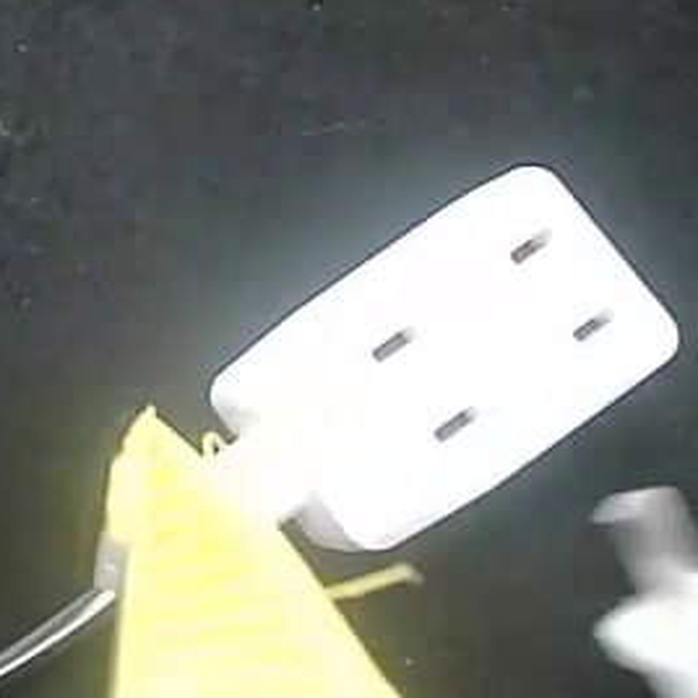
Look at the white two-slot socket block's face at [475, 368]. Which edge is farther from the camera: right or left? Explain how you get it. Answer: Normal (right, down, forward): (0.35, -0.13, -0.93)
Result: right
